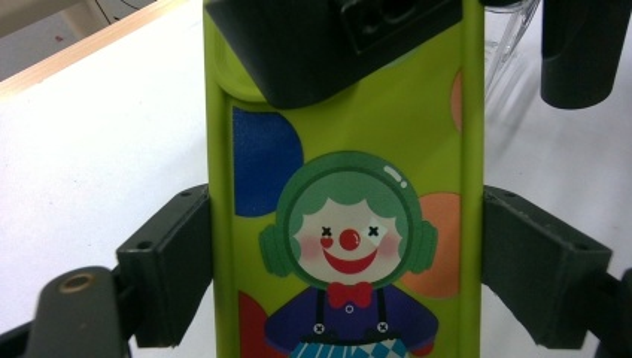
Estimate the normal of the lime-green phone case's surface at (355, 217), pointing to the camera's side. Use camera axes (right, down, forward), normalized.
x=0.00, y=0.04, z=-1.00
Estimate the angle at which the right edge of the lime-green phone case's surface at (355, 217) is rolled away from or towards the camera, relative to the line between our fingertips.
0°
